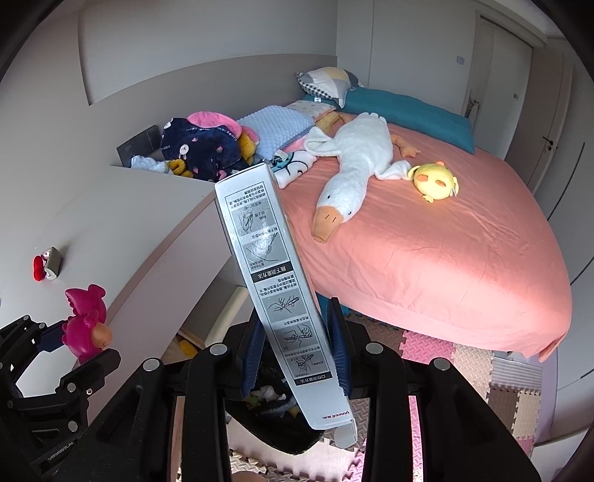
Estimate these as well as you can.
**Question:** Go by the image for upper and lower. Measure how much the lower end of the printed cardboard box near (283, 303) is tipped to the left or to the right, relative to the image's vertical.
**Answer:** 20 degrees to the right.

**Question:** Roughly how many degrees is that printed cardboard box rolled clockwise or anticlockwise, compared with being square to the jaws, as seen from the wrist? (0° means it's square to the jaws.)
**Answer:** 19 degrees anticlockwise.

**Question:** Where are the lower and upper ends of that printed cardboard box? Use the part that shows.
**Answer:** (334, 432) and (240, 169)

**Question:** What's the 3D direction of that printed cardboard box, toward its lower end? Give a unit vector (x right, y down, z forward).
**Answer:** (0.31, 0.95, 0.00)

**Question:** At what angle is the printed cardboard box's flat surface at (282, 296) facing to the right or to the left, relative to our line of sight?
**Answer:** 8 degrees to the left.

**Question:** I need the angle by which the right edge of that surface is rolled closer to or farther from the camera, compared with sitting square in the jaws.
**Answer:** 4 degrees closer to the camera.

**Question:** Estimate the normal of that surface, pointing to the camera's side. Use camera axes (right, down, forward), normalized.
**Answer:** (-0.07, 0.02, -1.00)

